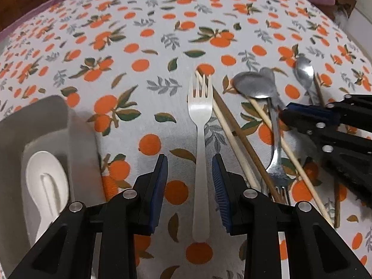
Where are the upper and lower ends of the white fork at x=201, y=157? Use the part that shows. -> x=200, y=72 and x=200, y=242
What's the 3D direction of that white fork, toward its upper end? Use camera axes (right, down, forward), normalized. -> [0.03, -0.94, 0.34]
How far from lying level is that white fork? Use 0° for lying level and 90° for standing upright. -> 1 deg.
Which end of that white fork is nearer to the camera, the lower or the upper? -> Lower.
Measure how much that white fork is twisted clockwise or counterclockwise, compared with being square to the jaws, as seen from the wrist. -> 1 deg CW.
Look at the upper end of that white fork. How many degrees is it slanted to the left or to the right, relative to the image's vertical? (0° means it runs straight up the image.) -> 0 deg.
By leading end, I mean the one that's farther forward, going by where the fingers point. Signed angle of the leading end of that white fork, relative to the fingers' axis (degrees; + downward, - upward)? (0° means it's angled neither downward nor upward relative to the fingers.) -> -47
